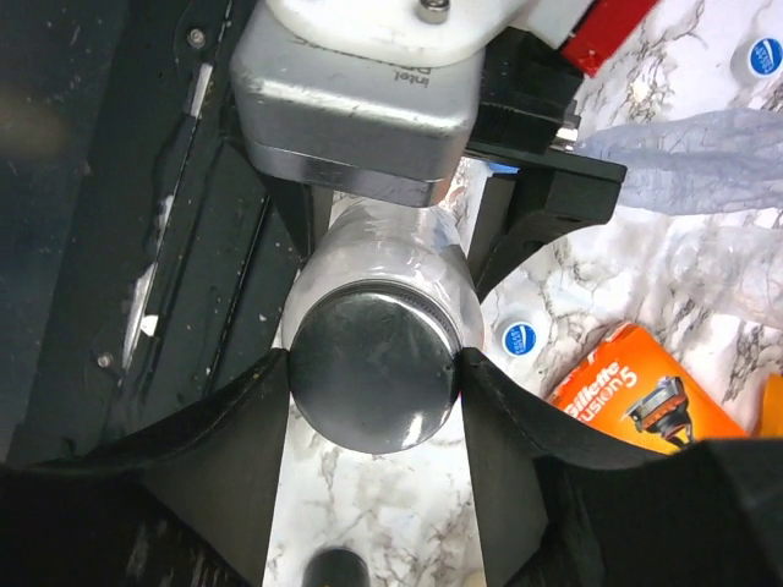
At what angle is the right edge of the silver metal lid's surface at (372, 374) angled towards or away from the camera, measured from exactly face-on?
8 degrees towards.
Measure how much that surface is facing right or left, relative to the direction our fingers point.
6 degrees left.
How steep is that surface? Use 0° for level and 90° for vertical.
10 degrees.
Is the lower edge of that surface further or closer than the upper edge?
Further.
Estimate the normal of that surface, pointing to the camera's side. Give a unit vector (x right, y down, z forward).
(-0.09, 0.23, -0.97)
